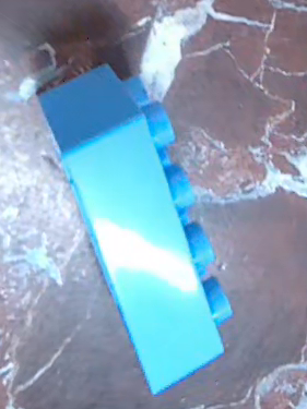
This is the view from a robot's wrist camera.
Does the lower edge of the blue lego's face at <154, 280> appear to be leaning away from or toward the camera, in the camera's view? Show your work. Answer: Normal (right, down, forward): (0.31, 0.50, -0.81)
Result: Away
